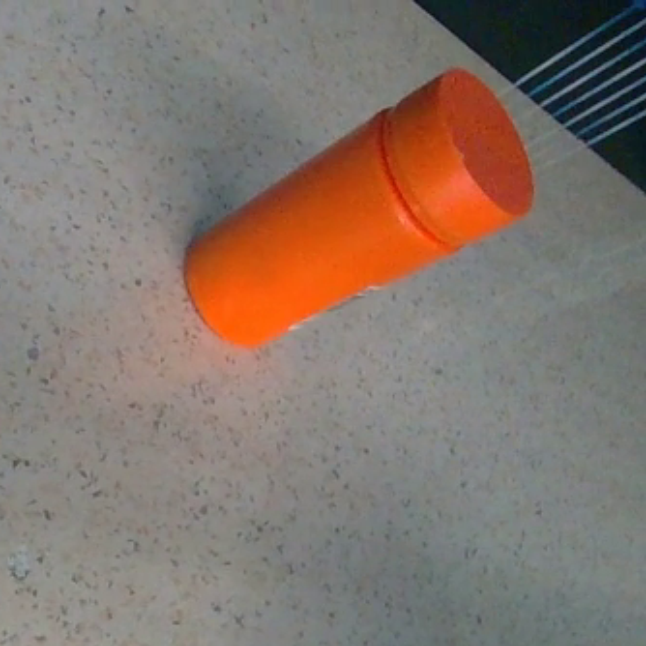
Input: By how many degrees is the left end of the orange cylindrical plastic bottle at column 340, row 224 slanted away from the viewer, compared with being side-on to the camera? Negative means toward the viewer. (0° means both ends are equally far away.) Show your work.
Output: Ends: left column 198, row 309; right column 512, row 122
Axis, right to left (right, down, forward): x=-0.77, y=0.37, z=0.51
Result: 28
